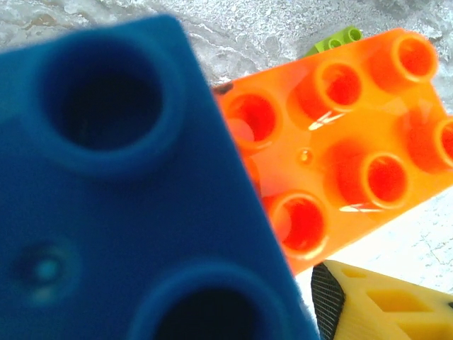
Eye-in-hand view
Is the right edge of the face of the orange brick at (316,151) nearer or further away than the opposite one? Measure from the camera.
further away

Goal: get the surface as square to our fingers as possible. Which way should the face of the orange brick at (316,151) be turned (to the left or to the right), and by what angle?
turn it 17° left

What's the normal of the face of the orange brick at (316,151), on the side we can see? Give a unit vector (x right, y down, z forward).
x=0.22, y=-0.14, z=-0.97

